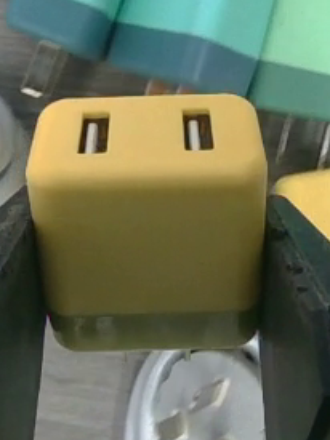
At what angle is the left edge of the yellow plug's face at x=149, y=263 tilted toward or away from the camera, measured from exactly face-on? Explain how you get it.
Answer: Normal (right, down, forward): (-0.01, 0.62, -0.79)
Result: 2° away
